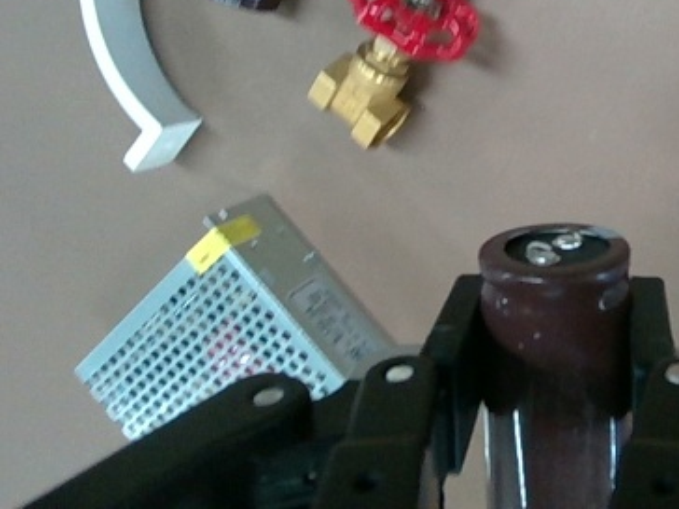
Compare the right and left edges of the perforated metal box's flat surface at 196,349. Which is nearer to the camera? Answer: The right edge
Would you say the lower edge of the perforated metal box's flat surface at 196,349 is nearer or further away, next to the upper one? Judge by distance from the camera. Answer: Further away
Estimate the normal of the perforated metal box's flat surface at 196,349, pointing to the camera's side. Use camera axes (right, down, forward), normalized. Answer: [-0.50, 0.34, -0.80]
